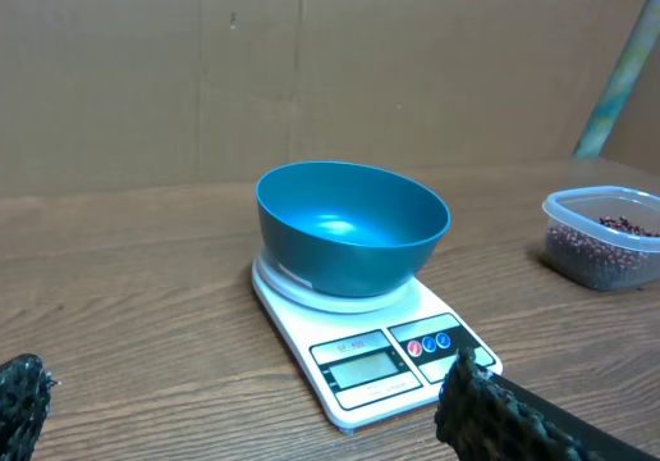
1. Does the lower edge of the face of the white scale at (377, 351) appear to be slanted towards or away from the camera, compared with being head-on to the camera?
towards the camera
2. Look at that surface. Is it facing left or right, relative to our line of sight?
right
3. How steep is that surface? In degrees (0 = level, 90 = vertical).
6°
